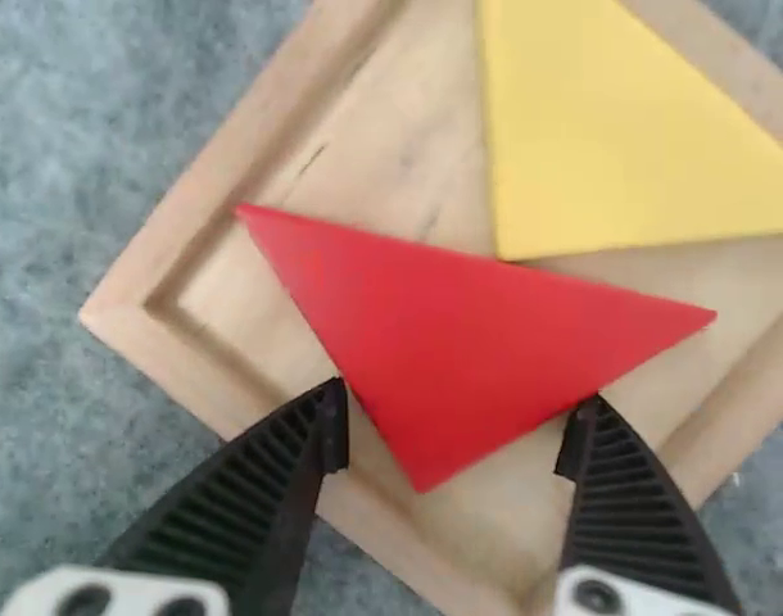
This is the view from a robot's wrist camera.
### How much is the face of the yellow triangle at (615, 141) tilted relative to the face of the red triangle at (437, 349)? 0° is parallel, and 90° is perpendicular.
4 degrees.

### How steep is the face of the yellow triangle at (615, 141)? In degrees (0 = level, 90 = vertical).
2 degrees.

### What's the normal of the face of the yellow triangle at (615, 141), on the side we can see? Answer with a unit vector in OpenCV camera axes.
[-0.04, 0.10, -0.99]

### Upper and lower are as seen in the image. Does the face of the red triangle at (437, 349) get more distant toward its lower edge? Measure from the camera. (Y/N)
Y

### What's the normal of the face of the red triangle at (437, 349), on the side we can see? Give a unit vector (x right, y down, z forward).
[-0.10, 0.11, -0.99]

